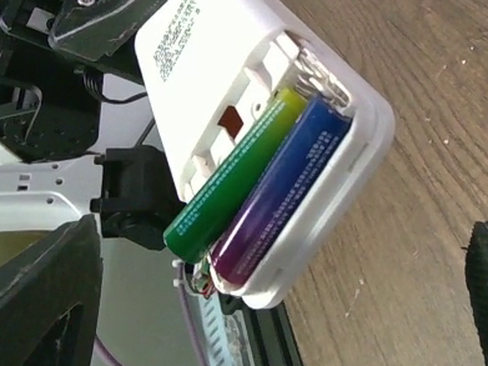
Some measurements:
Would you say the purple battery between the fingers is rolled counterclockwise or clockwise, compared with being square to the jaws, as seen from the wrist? CW
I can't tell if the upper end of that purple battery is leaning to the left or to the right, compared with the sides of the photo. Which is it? Right
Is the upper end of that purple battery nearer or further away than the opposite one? Nearer
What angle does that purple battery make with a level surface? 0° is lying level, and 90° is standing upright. 2°
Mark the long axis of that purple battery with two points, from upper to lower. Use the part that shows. column 335, row 108 and column 221, row 278
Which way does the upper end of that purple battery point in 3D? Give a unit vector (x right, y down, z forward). x=0.50, y=-0.76, z=-0.42
